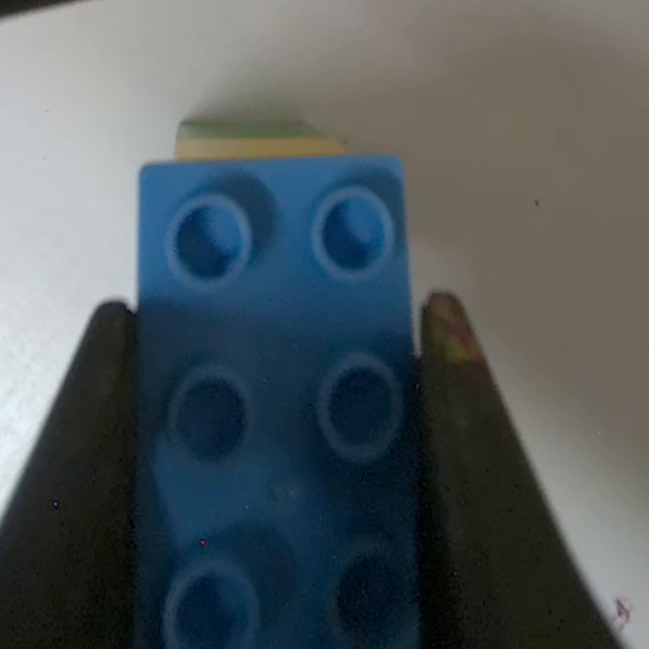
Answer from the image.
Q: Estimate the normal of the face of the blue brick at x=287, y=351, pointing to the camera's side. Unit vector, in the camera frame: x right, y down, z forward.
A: x=0.10, y=0.18, z=-0.98
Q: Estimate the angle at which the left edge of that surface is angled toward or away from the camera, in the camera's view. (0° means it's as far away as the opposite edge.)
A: Toward by 3 deg.
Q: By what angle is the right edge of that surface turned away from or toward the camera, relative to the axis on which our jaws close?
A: Away by 2 deg.
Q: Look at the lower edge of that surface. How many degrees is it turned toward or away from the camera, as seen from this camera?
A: Away by 12 deg.
